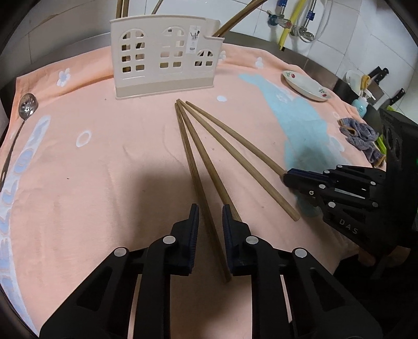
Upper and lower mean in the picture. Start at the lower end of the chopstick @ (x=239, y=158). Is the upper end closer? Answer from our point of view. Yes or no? no
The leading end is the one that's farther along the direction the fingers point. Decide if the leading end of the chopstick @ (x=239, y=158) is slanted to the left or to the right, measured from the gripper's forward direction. left
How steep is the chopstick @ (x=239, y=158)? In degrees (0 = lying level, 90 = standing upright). 0°
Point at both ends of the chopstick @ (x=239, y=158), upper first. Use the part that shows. (x=177, y=99) and (x=297, y=219)
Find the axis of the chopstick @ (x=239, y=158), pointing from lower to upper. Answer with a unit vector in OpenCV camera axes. [-0.60, -0.69, 0.39]
